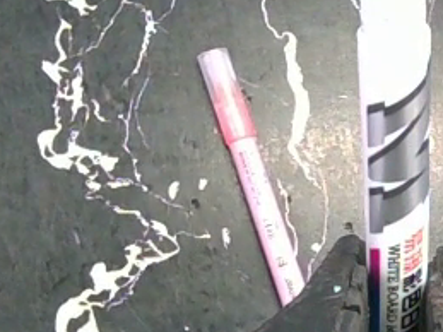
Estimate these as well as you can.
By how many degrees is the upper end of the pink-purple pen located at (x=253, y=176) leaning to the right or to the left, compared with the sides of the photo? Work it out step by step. Ends: upper (x=211, y=49); lower (x=294, y=302)
Result: to the left by 18°
